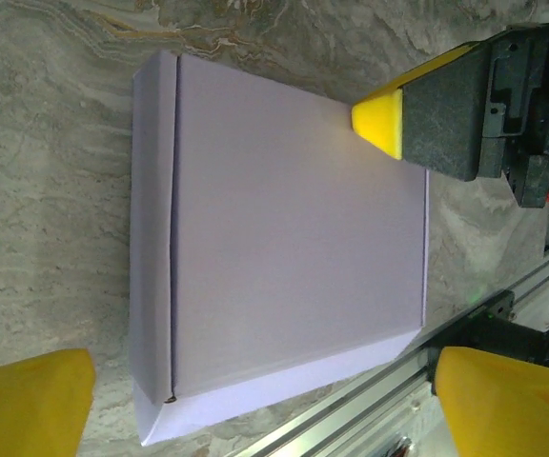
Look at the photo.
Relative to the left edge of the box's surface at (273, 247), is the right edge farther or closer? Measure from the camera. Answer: farther
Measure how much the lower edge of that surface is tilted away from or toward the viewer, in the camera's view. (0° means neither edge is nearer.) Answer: away by 5°
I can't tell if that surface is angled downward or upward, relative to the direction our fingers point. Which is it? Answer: up
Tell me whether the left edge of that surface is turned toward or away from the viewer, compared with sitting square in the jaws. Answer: toward
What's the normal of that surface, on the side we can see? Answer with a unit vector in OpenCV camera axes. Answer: [0.60, 0.03, -0.80]
